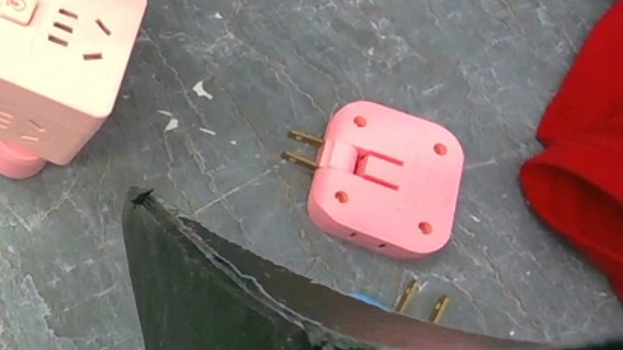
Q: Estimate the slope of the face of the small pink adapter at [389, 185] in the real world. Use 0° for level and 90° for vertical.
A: 2 degrees
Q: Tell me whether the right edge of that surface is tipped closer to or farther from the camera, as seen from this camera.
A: Farther from the camera
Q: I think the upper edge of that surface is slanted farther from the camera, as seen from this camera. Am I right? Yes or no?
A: Yes
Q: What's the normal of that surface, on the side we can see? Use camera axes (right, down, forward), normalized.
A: (0.35, -0.34, -0.88)
